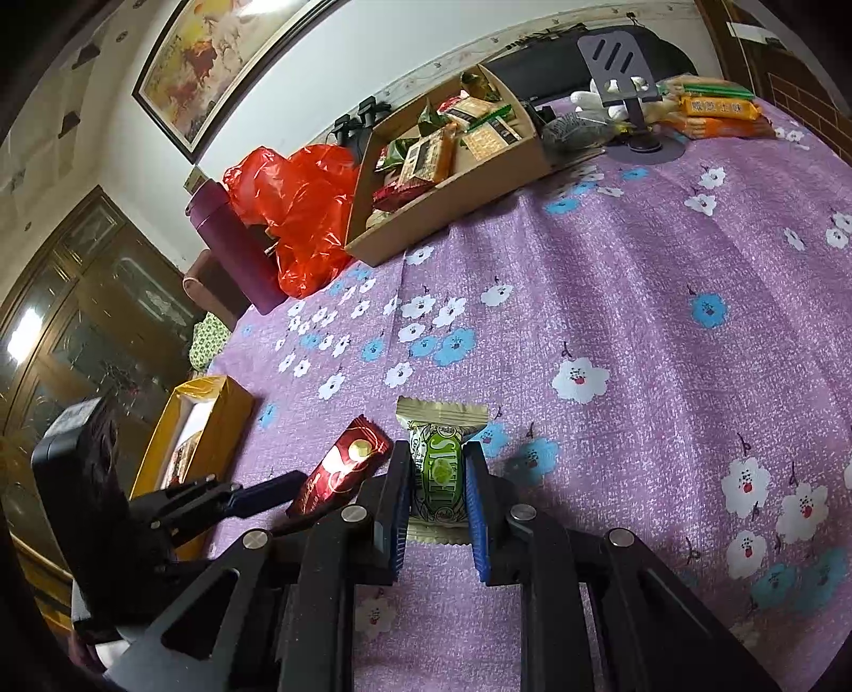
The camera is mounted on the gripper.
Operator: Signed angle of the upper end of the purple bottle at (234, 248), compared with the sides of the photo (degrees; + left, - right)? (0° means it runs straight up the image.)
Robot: 34
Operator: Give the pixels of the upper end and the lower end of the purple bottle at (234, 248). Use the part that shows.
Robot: (196, 188) and (276, 307)
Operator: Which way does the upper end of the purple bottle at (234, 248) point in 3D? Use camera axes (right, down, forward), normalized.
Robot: [-0.42, -0.73, -0.54]
